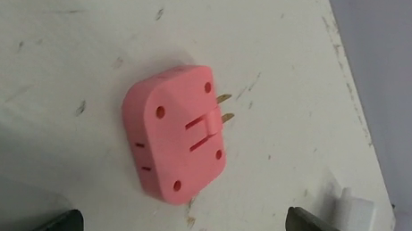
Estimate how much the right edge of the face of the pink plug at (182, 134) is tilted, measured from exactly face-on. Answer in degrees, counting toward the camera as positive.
-47
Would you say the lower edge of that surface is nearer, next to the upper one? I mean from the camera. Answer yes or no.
no
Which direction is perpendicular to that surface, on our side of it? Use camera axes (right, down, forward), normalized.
x=0.77, y=0.09, z=-0.63
